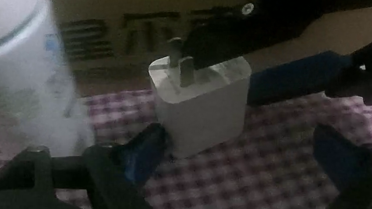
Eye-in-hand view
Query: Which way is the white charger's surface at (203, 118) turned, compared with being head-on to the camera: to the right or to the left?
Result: right
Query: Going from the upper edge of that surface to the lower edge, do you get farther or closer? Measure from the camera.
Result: farther
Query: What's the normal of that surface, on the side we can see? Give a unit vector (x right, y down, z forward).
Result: (0.39, 0.70, -0.60)
